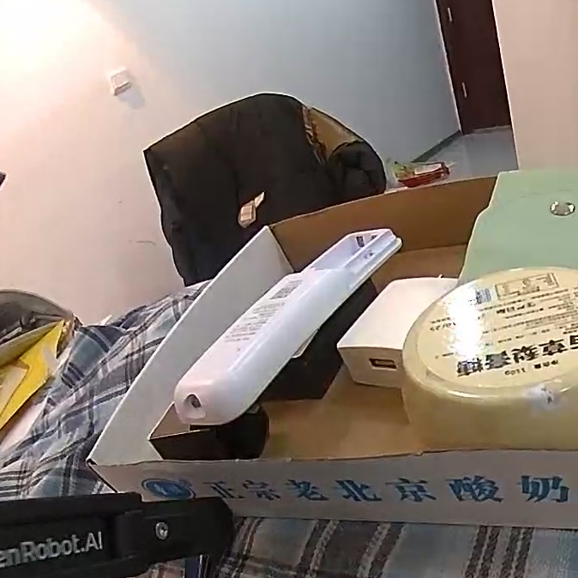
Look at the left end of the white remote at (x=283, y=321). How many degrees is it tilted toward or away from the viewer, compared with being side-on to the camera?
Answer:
45 degrees toward.
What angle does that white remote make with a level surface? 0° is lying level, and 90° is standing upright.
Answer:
4 degrees.
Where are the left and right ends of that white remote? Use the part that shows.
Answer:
(x=188, y=426) and (x=389, y=227)
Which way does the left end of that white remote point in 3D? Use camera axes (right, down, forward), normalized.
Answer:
[-0.54, 0.47, -0.70]
